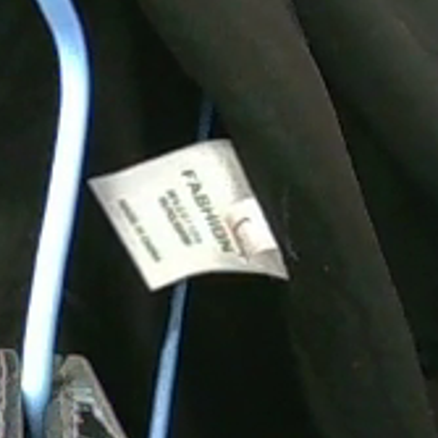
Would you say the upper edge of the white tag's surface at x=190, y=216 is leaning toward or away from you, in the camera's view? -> Toward
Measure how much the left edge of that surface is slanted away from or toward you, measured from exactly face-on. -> Toward by 1 deg
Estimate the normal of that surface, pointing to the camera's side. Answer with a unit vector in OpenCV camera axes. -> [0.05, 0.33, -0.94]
